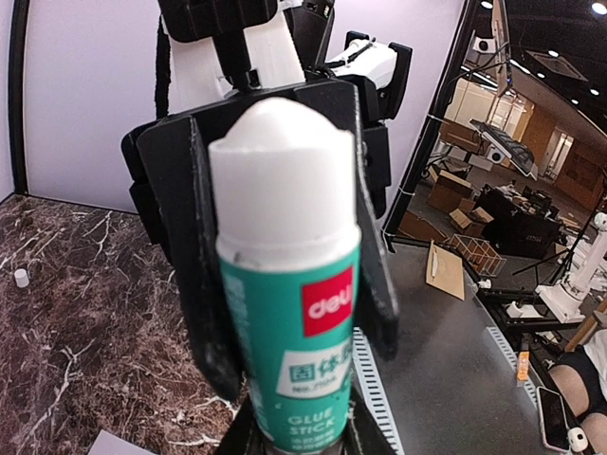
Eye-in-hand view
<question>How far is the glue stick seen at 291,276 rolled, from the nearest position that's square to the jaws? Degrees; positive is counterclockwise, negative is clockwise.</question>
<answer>3</answer>
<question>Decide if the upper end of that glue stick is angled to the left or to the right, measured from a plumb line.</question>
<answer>left</answer>
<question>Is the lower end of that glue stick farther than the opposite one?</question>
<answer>yep</answer>
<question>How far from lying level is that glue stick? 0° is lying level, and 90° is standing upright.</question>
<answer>69°</answer>
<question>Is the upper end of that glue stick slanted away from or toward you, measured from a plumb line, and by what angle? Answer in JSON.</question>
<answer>{"direction": "away", "degrees": 4}</answer>
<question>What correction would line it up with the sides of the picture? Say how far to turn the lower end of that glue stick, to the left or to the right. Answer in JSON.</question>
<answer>{"turn": "left", "degrees": 5}</answer>
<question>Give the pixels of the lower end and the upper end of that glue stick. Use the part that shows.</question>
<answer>309,454 and 275,98</answer>
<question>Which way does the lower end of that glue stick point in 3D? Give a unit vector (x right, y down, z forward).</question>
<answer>[0.07, 0.93, 0.35]</answer>
